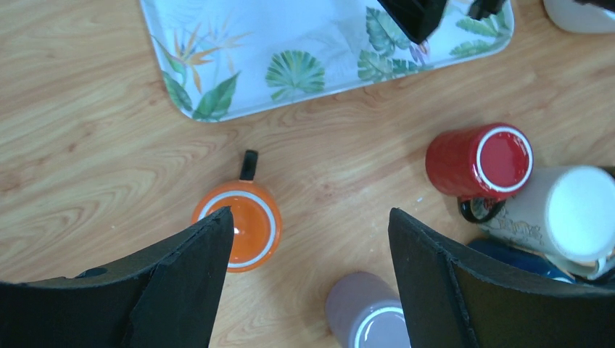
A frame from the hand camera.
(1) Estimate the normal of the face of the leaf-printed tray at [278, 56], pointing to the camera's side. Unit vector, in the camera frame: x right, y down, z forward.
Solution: [0.16, 0.01, -0.99]
